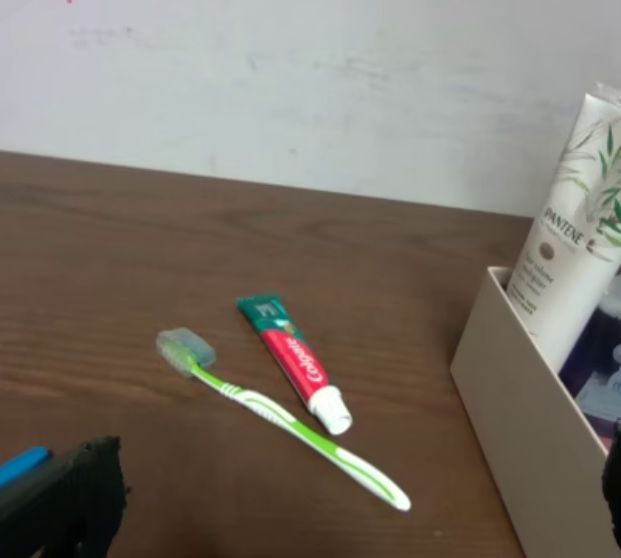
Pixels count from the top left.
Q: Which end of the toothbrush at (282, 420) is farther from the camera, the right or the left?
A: left
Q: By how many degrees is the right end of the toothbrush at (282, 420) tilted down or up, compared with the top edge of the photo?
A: 33° down
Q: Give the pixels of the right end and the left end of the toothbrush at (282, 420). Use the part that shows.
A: (412, 503) and (155, 338)
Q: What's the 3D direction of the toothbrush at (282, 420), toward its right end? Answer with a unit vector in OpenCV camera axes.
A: [0.80, 0.41, -0.43]
